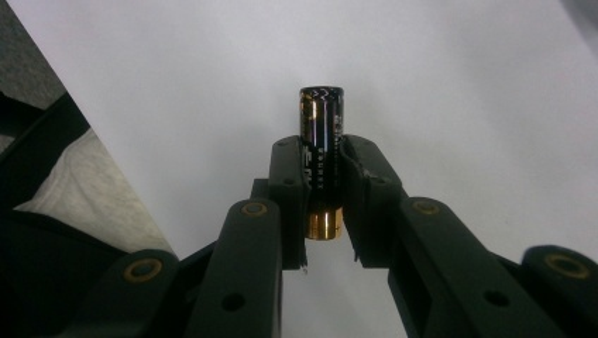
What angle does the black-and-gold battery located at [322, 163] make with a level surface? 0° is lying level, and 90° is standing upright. 2°
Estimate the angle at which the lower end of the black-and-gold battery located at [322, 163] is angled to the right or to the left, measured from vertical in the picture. 3° right
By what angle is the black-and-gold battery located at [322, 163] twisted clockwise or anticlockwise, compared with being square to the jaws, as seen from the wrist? 4° anticlockwise
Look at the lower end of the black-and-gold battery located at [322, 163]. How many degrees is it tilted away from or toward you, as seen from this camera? 8° away
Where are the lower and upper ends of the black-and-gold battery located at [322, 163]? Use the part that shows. [326, 238] and [319, 87]
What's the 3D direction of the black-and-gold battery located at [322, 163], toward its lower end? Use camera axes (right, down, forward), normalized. (0.06, 0.99, 0.14)
